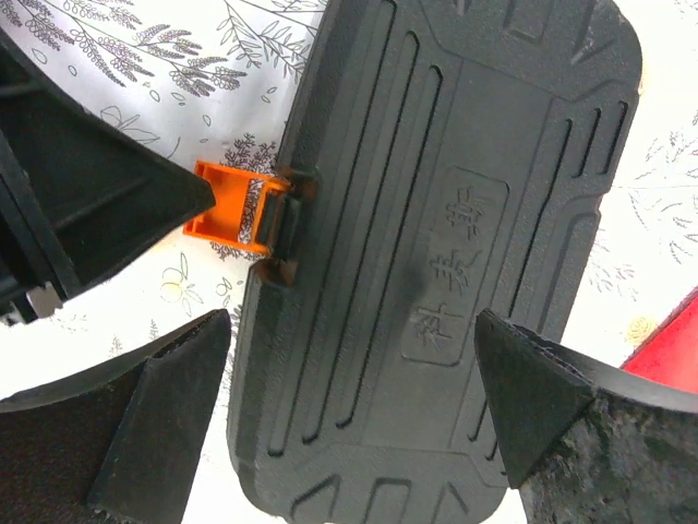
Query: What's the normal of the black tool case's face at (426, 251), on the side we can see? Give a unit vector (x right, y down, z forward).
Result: [0.25, 0.15, -0.96]
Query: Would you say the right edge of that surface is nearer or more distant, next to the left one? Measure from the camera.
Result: more distant
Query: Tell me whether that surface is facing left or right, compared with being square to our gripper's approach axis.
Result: right
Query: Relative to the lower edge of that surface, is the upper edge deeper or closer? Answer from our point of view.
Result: closer
